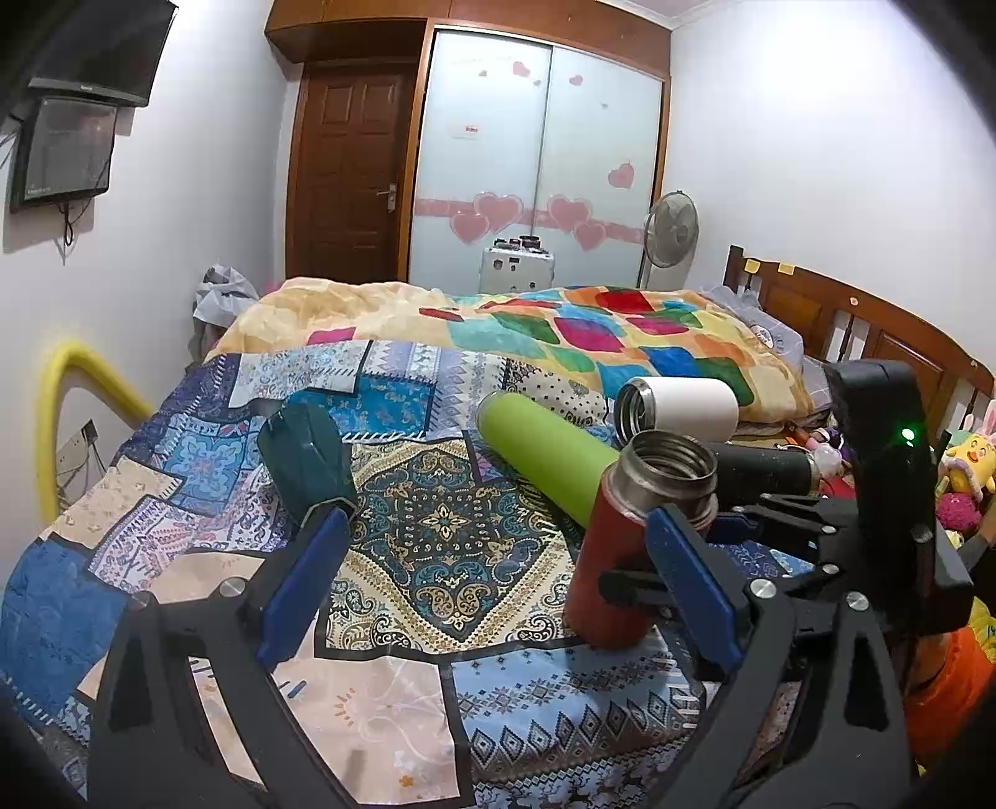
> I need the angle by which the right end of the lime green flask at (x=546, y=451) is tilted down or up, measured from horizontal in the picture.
39 degrees down
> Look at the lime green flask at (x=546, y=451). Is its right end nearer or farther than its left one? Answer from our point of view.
nearer
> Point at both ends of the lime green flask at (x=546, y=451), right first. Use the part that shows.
(x=608, y=501) and (x=483, y=400)
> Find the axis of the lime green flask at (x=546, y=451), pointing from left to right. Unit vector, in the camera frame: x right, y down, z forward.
(0.52, 0.41, -0.75)
